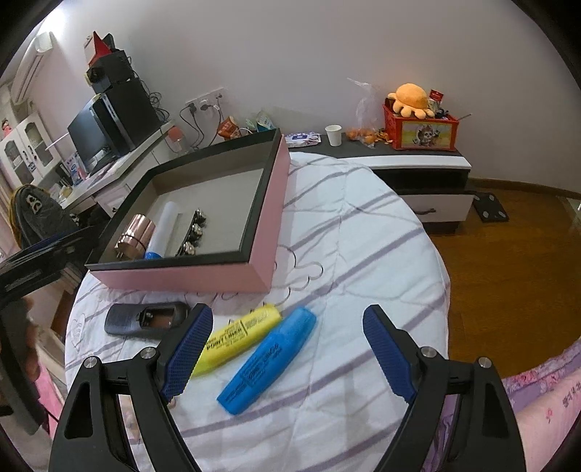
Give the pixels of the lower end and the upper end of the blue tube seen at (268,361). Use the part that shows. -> (225,409) and (309,310)
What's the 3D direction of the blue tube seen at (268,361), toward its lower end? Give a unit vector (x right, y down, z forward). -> (-0.60, 0.69, -0.40)
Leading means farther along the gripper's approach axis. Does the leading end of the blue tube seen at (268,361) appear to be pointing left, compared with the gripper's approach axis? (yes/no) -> no
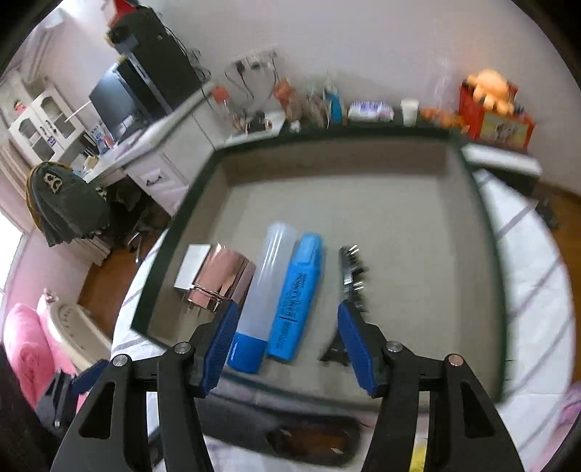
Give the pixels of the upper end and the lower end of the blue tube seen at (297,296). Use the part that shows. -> (313,233) and (279,359)
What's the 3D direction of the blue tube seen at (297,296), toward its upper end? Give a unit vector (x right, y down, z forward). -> (0.26, -0.88, 0.40)
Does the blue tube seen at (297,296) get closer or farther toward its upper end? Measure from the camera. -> farther
